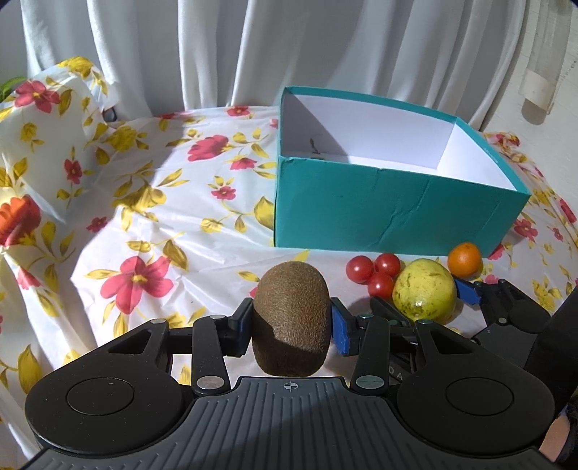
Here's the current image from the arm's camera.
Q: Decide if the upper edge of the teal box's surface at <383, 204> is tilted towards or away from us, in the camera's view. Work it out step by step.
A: Normal (right, down, forward): (0.00, 0.74, -0.67)
Result: towards
